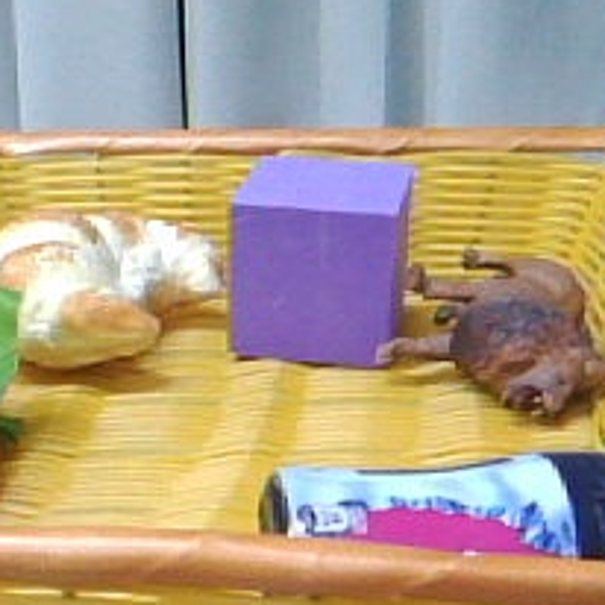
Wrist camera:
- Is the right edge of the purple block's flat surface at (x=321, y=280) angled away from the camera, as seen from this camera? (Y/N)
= N
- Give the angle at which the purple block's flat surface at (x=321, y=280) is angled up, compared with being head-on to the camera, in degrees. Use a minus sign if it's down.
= -23
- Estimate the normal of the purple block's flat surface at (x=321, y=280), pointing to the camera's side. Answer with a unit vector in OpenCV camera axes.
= (-0.20, 0.39, -0.90)
